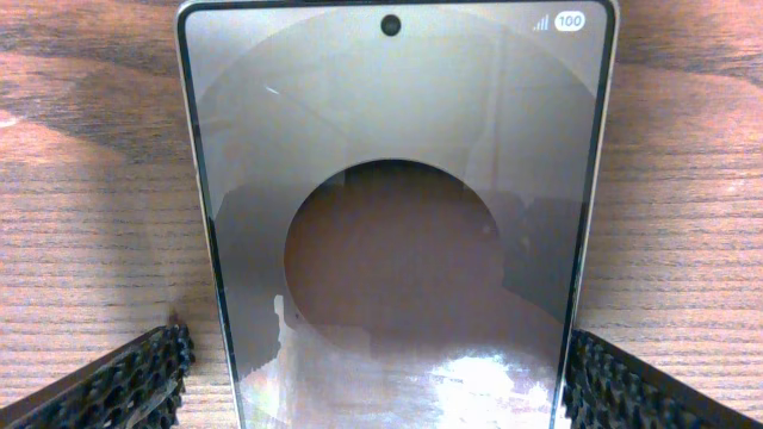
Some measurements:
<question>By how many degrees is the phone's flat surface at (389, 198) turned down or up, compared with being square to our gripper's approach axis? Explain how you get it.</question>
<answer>Normal (right, down, forward): x=-0.03, y=0.34, z=-0.94
Fingers: x=0.01, y=-0.44, z=0.90
Result: 6 degrees up.</answer>
